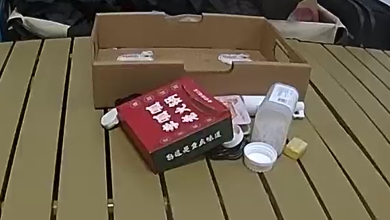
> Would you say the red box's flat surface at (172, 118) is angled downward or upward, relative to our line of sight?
upward
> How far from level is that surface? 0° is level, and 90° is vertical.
14 degrees
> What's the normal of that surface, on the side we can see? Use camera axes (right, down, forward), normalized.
(-0.10, -0.77, -0.63)
